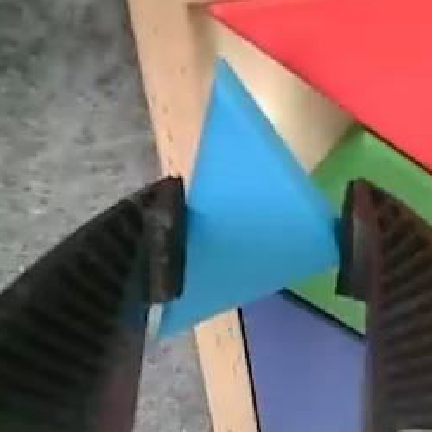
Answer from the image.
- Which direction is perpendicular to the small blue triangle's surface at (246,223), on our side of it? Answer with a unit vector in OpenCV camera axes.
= x=-0.16, y=0.44, z=-0.88
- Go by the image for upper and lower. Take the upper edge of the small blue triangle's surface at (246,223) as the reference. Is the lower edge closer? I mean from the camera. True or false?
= false
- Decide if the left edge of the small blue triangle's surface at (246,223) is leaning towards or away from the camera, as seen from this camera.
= away from the camera
